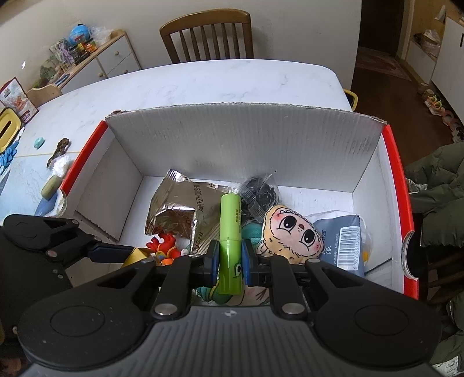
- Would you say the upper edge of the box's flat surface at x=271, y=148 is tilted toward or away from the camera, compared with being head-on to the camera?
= Toward.
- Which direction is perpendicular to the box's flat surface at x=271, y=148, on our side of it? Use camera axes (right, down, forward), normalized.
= (-0.21, 0.81, -0.54)
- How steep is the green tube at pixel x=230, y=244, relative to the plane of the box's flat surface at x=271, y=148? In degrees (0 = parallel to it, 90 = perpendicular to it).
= 77 deg.
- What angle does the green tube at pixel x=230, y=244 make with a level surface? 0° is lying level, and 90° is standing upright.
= 3 deg.
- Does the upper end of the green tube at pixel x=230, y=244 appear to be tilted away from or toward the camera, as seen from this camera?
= Away.
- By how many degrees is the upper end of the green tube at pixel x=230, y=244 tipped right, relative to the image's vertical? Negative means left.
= -1
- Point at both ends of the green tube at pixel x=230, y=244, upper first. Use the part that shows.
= x=229, y=193 and x=231, y=294
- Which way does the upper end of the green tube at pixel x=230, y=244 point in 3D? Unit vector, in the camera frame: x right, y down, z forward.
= (-0.02, -0.82, 0.58)
